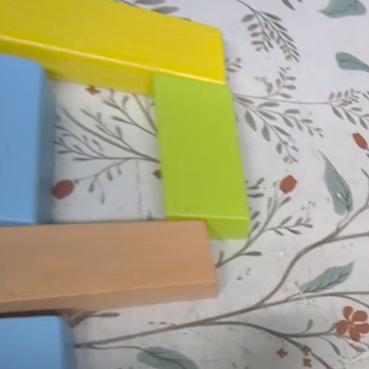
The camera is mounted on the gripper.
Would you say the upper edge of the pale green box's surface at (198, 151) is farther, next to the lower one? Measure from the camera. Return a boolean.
true

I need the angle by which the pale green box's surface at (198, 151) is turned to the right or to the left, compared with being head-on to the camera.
to the right by 4°

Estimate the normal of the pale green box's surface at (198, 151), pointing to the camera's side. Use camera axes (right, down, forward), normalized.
[0.01, -0.59, -0.81]

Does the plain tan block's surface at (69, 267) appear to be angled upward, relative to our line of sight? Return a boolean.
true

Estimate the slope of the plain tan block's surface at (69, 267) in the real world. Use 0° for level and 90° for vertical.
3°

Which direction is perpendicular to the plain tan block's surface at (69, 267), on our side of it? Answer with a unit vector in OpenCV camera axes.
[0.00, -0.55, -0.84]

